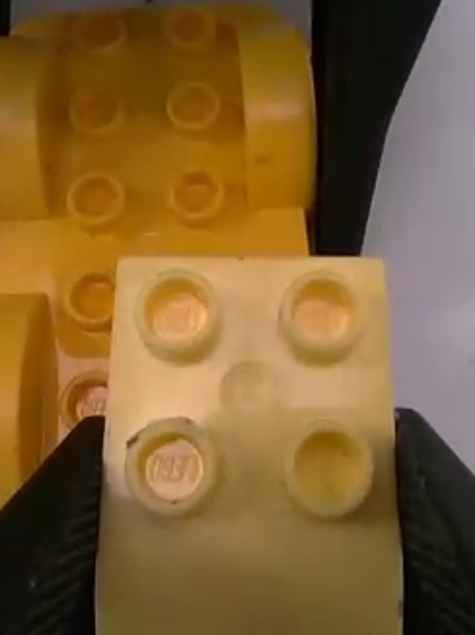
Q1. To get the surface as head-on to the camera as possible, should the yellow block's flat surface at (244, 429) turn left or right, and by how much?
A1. 0 degrees

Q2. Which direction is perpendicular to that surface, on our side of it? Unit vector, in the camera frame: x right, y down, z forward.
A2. x=0.00, y=-0.24, z=-0.97

